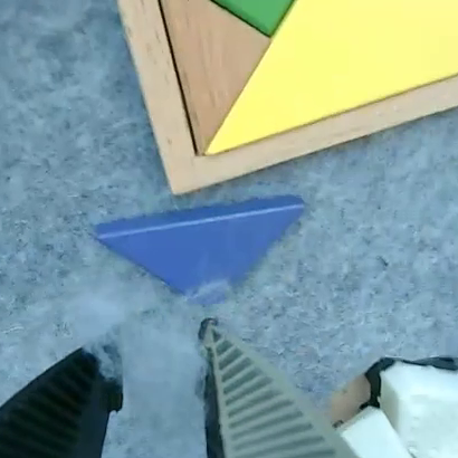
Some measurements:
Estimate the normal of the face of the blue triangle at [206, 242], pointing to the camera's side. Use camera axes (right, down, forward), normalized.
x=0.27, y=0.44, z=-0.86
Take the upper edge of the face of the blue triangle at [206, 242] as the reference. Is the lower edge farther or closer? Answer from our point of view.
Farther
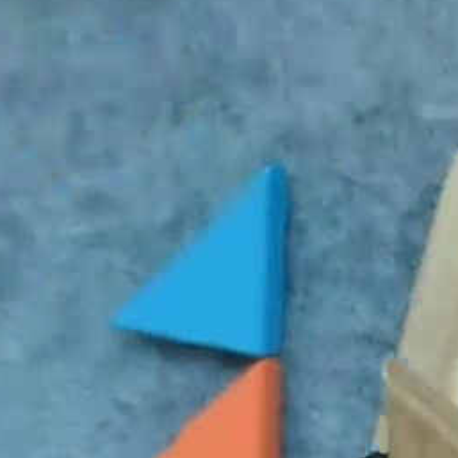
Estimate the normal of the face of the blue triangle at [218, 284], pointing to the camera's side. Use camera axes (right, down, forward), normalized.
x=-0.53, y=0.02, z=-0.85
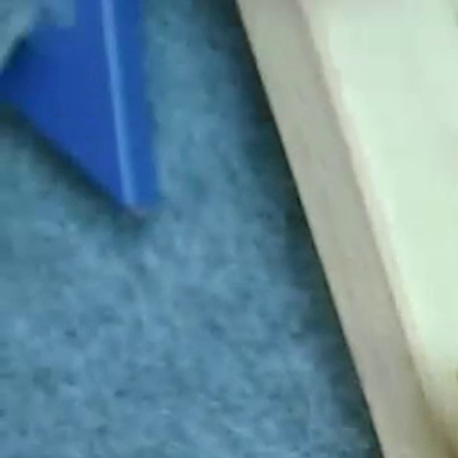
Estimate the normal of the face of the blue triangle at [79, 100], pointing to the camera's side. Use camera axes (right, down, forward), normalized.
x=-0.38, y=0.02, z=-0.92
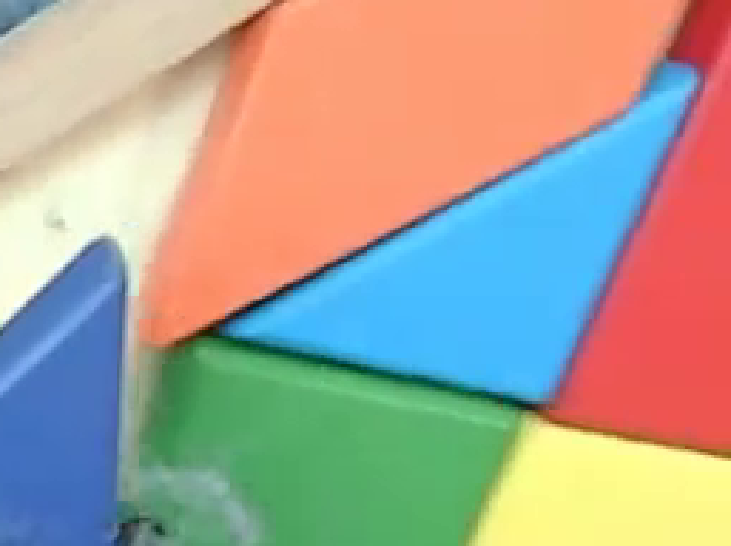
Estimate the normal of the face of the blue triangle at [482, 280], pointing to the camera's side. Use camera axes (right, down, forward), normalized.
x=0.33, y=0.31, z=-0.89
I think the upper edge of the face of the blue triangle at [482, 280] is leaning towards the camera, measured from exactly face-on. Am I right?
Yes
